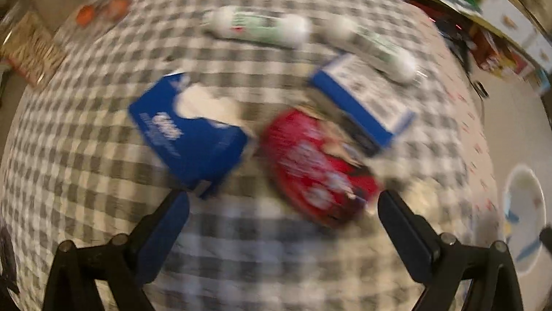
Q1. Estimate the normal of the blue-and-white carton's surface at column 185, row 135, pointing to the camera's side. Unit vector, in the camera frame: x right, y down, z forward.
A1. x=0.09, y=-0.27, z=-0.96

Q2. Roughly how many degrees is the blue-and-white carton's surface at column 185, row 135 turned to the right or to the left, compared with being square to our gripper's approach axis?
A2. to the right by 7 deg

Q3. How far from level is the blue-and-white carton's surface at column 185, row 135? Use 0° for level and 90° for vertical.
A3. 4 deg

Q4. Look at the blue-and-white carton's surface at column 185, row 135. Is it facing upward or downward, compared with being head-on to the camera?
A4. upward

